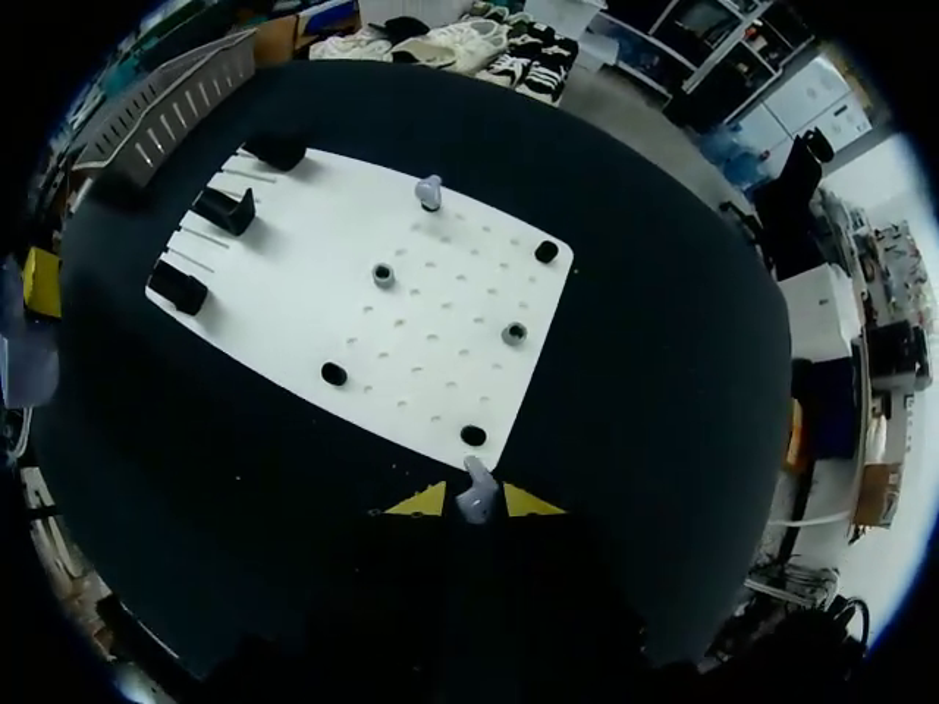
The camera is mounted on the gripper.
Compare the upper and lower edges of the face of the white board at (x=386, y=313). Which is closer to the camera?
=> lower
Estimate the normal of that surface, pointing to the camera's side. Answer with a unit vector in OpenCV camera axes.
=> [0.16, -0.17, -0.97]
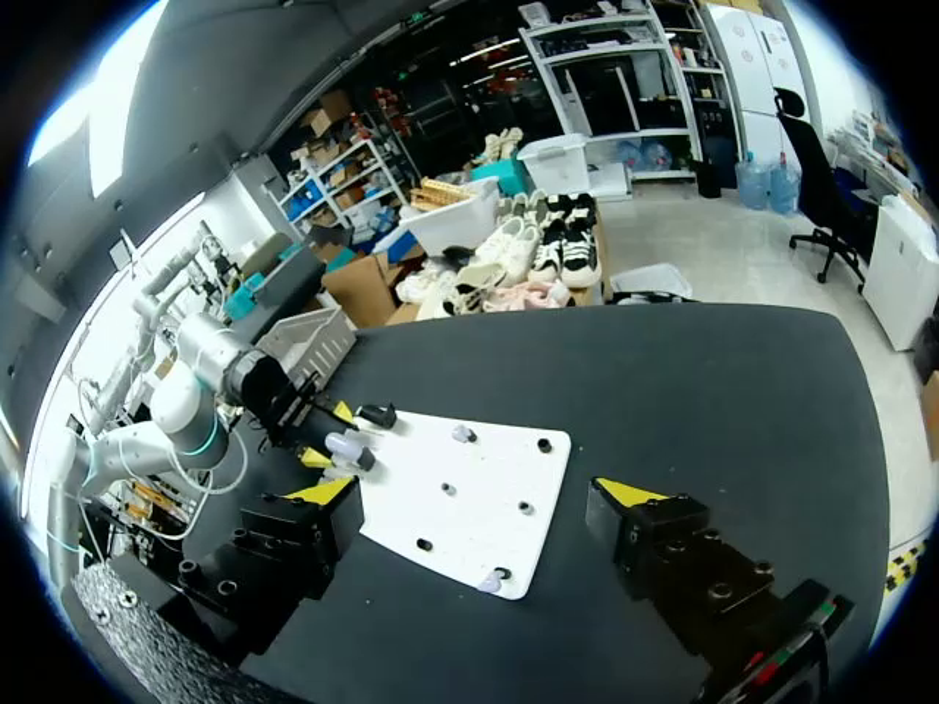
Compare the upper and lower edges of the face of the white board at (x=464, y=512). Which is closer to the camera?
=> lower
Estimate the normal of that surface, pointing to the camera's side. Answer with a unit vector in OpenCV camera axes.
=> [-0.41, -0.66, -0.63]
